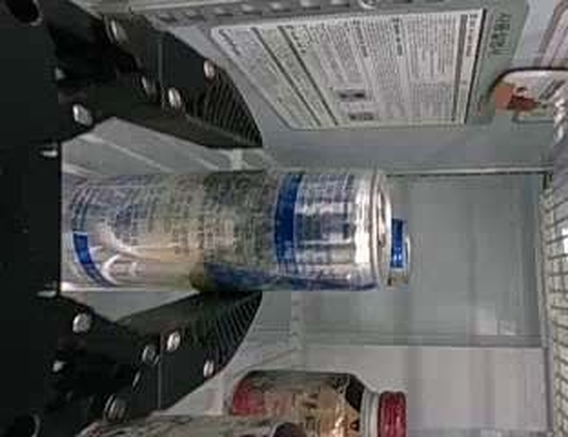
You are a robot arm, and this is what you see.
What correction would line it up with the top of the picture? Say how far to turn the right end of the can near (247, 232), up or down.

0°.

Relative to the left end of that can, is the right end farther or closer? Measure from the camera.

Closer.

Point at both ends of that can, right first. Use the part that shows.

(391, 232) and (62, 232)

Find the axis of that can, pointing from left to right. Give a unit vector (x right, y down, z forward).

x=0.94, y=0.00, z=-0.34

